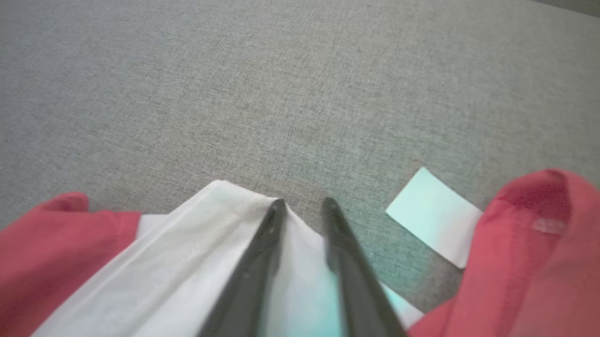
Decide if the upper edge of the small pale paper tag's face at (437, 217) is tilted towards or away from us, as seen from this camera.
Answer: away from us
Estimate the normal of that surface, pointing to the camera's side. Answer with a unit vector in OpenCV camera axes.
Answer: (-0.03, -0.42, -0.91)
